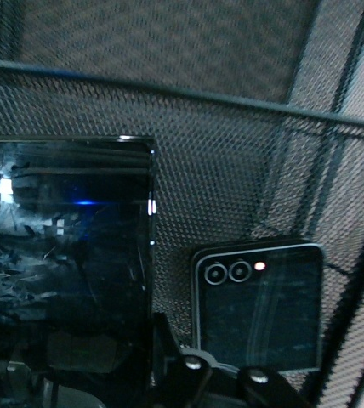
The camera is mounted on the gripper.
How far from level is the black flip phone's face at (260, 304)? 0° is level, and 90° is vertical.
3°.
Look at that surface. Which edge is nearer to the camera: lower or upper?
The upper edge.
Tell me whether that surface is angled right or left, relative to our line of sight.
Right.
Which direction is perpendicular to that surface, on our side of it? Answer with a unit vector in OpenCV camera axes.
x=0.28, y=0.24, z=-0.93
